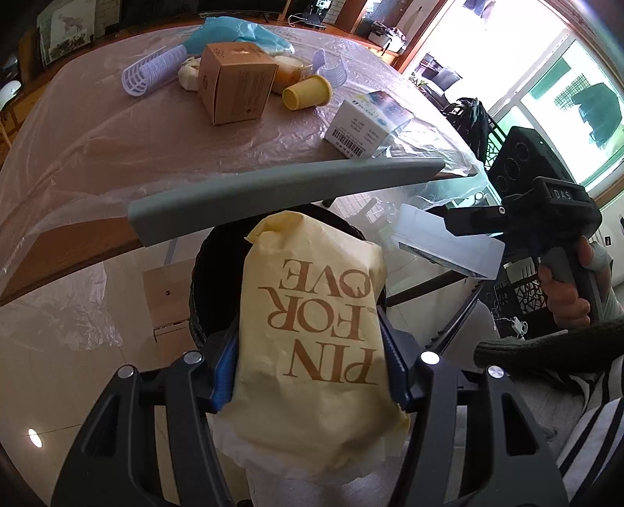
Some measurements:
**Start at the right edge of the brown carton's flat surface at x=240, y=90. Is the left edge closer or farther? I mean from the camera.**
Closer

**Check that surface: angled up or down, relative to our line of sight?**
Down

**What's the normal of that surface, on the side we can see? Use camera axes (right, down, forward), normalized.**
(0.48, 0.85, -0.19)

